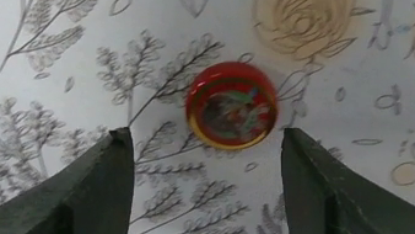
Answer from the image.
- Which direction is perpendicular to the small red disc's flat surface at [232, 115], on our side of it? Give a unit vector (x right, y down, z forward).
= (0.00, 0.52, -0.85)
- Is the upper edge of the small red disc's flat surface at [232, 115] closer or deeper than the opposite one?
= Closer
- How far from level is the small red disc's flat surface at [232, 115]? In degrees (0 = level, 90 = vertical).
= 2 deg
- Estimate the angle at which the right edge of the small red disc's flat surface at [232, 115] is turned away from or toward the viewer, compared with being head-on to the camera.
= 3 deg away
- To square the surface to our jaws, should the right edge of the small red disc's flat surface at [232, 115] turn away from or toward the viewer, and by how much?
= 0 deg
